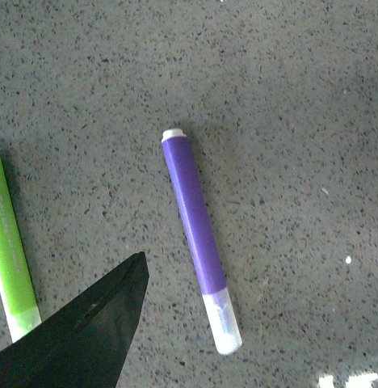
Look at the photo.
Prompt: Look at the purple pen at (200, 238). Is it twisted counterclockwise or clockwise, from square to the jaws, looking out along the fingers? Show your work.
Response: Ends: upper (172, 129); lower (231, 353)
Axis, lower to upper (right, down, forward): (-0.25, -0.96, 0.09)
Fingers: (0.15, -0.49, 0.86)
Result: counterclockwise

